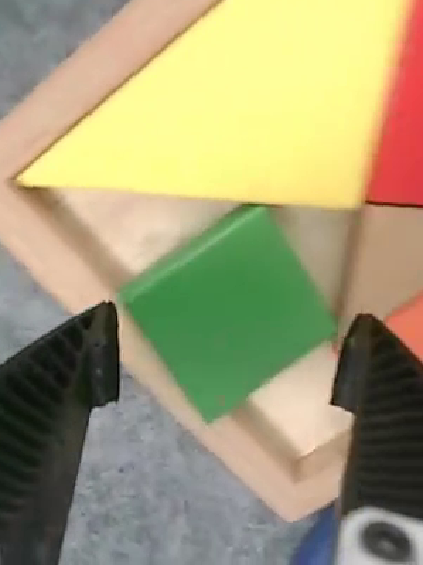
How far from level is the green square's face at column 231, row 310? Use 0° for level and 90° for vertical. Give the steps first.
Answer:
Normal (right, down, forward): x=0.09, y=0.42, z=-0.90
Up: x=0.09, y=0.45, z=-0.89
Result: 2 degrees
